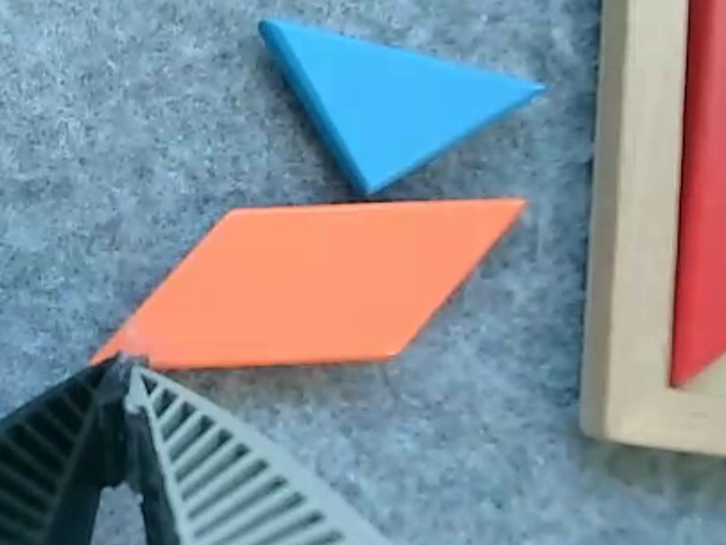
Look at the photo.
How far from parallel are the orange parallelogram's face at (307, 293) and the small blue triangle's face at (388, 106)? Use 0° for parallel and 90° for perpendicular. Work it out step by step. Normal (right, down, forward): x=0.23, y=-0.08, z=-0.97
Other normal: x=0.22, y=-0.02, z=-0.97
Result: 3°
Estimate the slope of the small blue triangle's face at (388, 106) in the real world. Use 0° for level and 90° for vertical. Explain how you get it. Normal (right, down, forward): x=0.22, y=-0.02, z=-0.97
Up: x=0.25, y=-0.07, z=-0.97
Result: 3°
